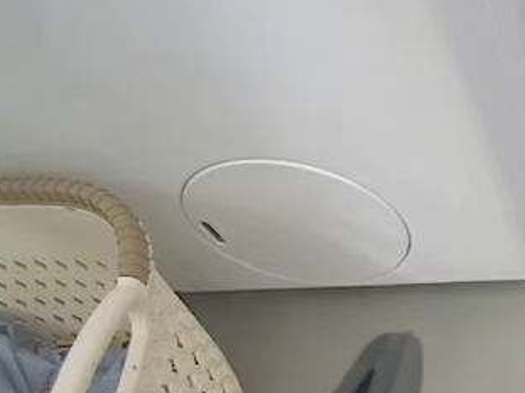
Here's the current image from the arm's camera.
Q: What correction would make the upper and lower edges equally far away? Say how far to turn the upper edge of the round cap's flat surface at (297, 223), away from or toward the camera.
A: Turn it 58 deg away from the camera.
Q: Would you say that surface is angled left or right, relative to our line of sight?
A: Left.
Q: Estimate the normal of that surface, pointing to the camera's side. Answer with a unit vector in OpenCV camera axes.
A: [-0.24, 0.81, -0.53]
